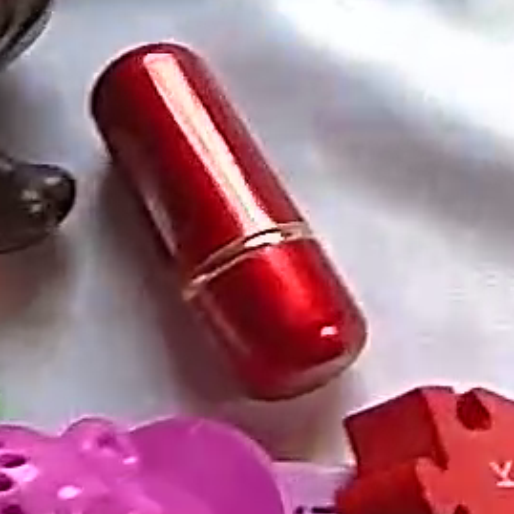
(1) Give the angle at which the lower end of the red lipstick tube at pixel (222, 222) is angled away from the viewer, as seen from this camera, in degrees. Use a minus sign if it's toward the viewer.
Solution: -22
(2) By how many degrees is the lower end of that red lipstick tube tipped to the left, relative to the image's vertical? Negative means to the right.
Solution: -30
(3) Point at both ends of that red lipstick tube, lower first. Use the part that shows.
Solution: (321, 389) and (128, 50)
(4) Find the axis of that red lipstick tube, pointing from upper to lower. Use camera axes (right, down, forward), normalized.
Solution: (0.46, 0.82, -0.33)
